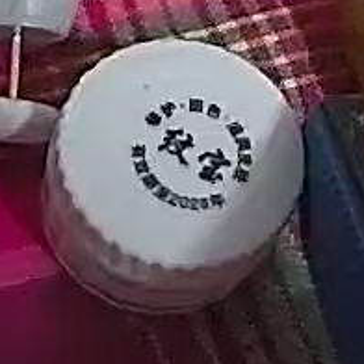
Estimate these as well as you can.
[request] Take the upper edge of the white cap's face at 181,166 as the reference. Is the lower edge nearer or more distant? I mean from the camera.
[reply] Nearer
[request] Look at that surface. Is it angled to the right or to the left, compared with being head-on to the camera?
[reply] To the right
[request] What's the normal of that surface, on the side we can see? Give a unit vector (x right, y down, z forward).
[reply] [0.23, -0.24, -0.94]
